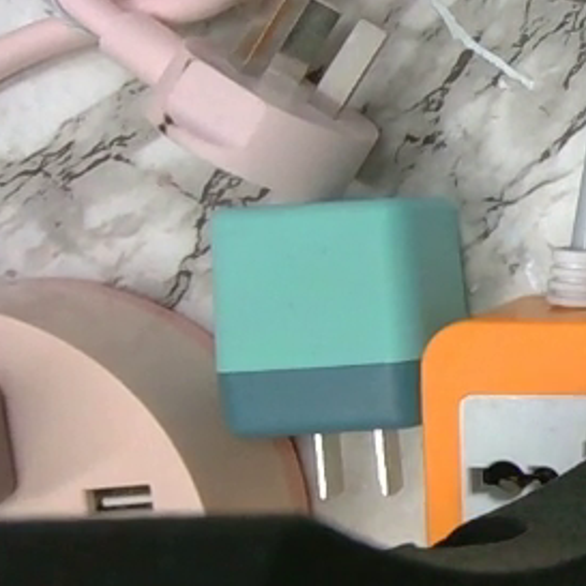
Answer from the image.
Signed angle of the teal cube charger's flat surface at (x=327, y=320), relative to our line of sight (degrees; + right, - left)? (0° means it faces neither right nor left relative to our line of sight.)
-33
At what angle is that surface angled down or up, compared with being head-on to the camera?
down by 8 deg
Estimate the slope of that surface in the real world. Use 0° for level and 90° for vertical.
2 deg
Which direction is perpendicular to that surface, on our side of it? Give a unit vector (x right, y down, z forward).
(-0.56, 0.09, -0.82)
